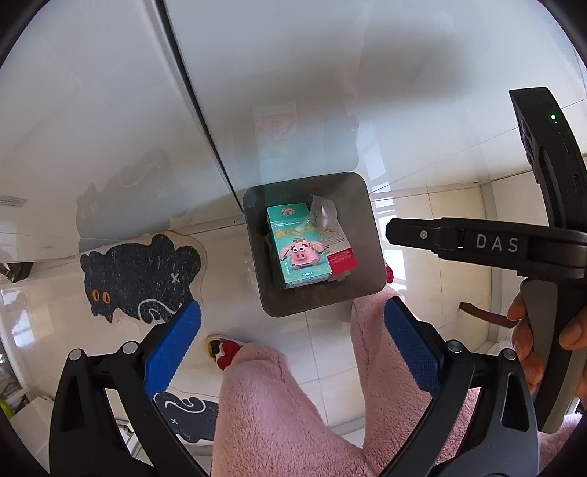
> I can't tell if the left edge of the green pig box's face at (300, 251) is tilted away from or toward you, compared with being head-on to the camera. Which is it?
toward me
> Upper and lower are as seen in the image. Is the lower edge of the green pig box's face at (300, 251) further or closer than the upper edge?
closer
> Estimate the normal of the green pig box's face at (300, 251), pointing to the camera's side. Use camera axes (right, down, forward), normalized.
[0.10, -0.45, -0.89]
